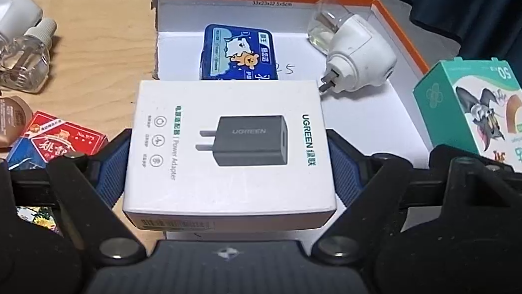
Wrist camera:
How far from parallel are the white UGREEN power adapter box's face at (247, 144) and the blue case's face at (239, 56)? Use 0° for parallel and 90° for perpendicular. 10°
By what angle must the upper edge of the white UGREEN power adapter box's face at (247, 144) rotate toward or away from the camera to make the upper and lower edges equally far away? turn it toward the camera by 28°
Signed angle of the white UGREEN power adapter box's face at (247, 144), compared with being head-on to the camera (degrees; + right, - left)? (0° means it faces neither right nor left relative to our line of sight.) 2
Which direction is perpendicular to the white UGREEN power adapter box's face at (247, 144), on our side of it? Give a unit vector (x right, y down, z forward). (0.07, -0.46, -0.89)
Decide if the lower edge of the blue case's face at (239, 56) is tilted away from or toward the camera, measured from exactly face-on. toward
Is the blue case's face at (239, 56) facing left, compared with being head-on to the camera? no
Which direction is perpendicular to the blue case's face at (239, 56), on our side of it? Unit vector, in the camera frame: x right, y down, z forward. (0.19, -0.56, -0.81)
